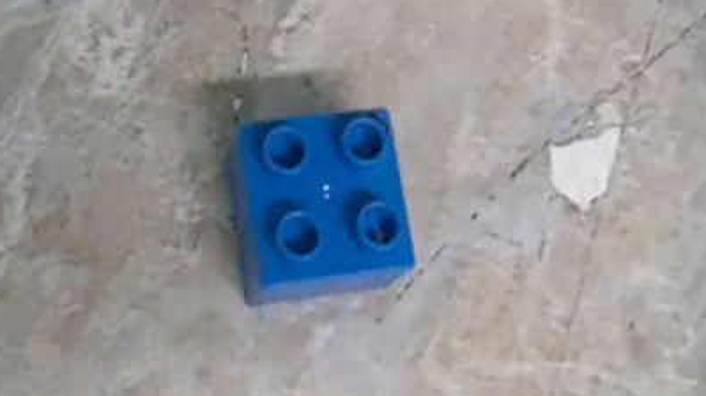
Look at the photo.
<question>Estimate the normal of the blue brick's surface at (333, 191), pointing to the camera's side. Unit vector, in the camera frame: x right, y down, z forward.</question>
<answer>(0.19, -0.24, -0.95)</answer>
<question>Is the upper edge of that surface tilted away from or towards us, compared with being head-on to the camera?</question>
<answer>Away</answer>
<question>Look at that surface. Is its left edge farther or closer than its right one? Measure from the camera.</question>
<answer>Closer</answer>
